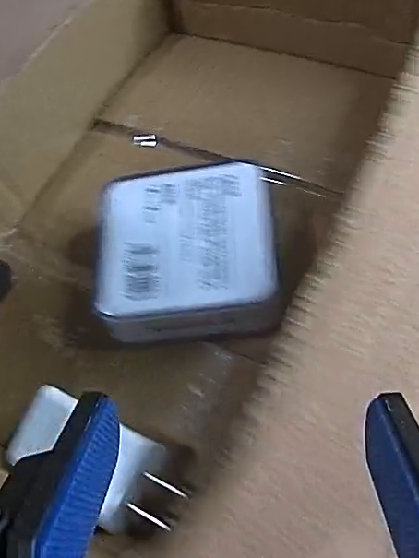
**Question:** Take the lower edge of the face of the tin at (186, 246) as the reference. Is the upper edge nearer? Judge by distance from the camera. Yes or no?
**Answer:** no

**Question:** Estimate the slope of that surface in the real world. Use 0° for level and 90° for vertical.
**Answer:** 3°

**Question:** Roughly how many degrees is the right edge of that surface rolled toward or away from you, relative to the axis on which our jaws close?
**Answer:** 9° toward

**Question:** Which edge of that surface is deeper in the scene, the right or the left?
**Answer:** left

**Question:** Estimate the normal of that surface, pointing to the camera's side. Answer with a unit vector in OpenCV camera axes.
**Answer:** x=-0.20, y=-0.50, z=-0.84

